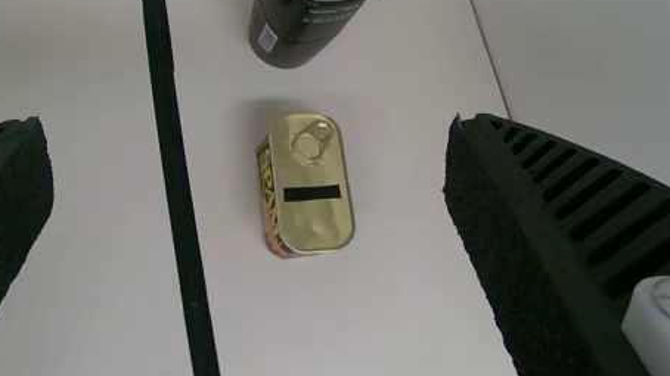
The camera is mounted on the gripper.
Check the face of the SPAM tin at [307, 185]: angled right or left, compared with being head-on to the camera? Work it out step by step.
Normal (right, down, forward): (0.35, -0.23, -0.91)
Result: right
